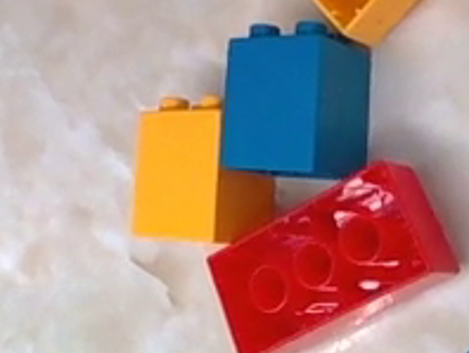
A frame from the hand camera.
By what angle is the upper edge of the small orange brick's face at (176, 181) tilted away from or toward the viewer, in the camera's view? 6° away from the viewer.
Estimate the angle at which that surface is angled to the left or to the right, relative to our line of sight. 39° to the left.
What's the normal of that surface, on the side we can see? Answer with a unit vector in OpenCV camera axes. x=-0.58, y=-0.08, z=-0.81
